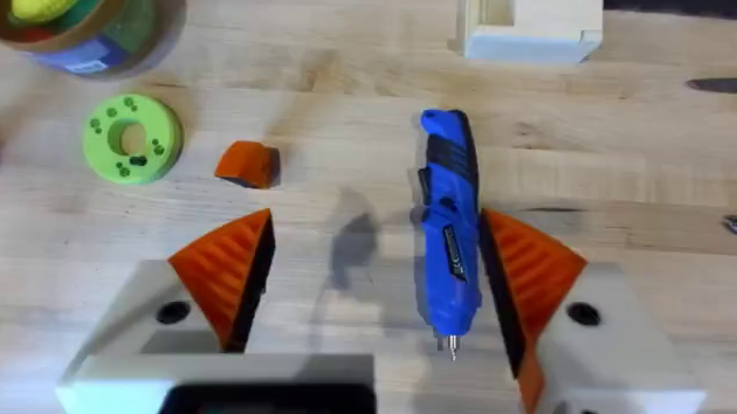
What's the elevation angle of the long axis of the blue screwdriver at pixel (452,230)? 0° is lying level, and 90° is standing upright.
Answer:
2 deg
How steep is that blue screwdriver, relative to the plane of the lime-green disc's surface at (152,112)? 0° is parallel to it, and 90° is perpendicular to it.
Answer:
3 deg
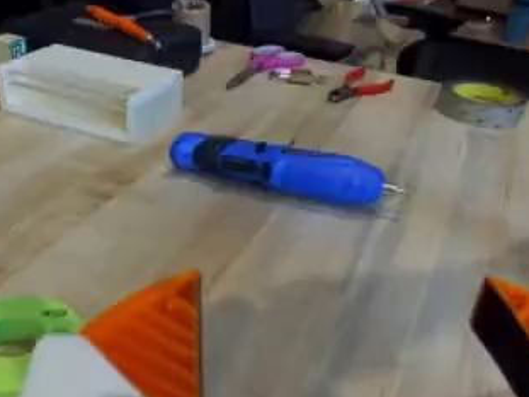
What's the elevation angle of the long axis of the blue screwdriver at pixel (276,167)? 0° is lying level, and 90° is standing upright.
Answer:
2 deg
